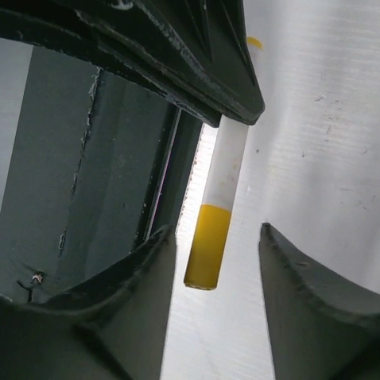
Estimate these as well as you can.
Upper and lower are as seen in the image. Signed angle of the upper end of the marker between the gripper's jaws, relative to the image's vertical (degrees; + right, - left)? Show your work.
Ends: upper (236, 119); lower (197, 288)
Result: 13
